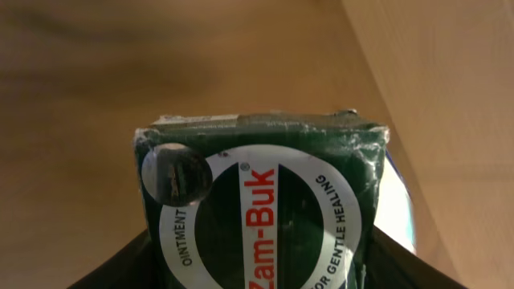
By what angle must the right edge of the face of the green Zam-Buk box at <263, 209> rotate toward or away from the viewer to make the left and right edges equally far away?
turn it toward the viewer by 6 degrees

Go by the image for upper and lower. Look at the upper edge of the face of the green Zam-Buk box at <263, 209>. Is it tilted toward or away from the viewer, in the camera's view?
toward

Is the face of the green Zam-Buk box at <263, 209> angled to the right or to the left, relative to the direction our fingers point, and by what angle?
right by 4 degrees

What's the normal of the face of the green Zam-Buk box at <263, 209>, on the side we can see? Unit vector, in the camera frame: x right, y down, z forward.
(0.06, 0.26, -0.96)

